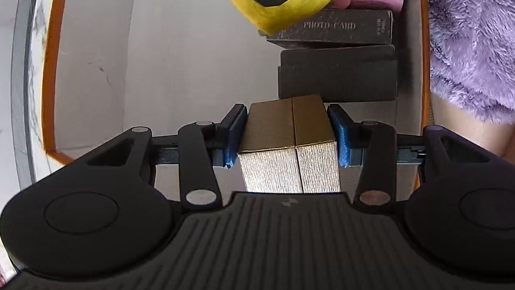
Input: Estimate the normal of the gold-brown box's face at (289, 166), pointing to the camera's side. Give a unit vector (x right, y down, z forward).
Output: (-0.14, 0.50, -0.85)
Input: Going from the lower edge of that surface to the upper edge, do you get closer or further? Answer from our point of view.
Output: closer
